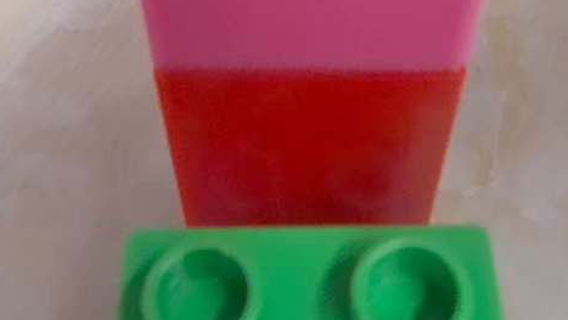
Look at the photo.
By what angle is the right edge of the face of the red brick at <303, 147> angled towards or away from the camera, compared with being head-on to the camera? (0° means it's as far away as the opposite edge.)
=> towards by 2 degrees
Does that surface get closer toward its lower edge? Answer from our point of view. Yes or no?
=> no
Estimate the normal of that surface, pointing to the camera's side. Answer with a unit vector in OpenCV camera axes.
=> [-0.03, 0.82, -0.58]
